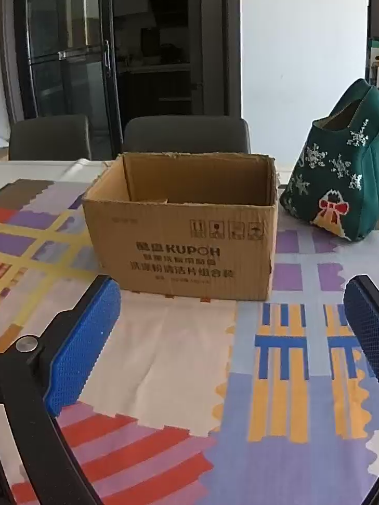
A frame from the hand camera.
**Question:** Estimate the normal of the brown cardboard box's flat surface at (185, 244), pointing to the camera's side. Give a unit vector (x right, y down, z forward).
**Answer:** x=-0.20, y=0.64, z=-0.74

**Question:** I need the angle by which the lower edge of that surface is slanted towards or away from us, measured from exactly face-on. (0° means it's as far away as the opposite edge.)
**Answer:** 40° away from us

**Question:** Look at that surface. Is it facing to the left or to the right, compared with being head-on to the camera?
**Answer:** To the left

